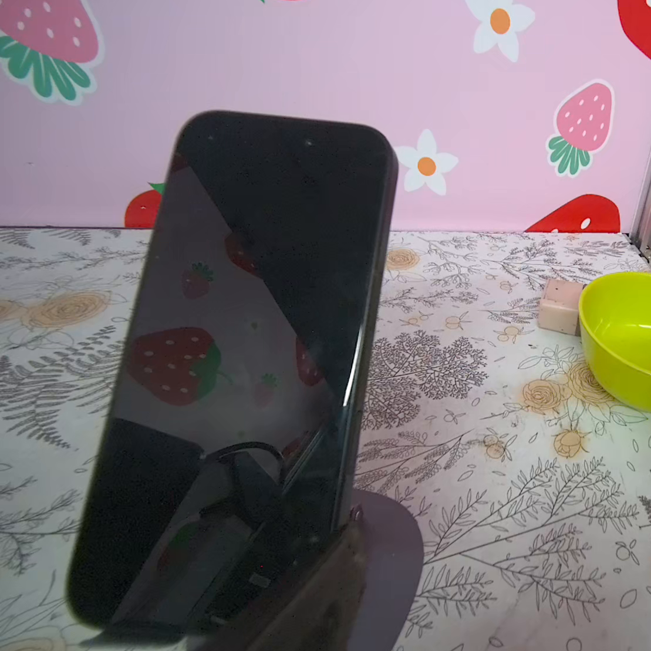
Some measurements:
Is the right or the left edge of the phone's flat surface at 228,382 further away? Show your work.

Normal (right, down, forward): (-0.46, -0.13, -0.88)
Result: left

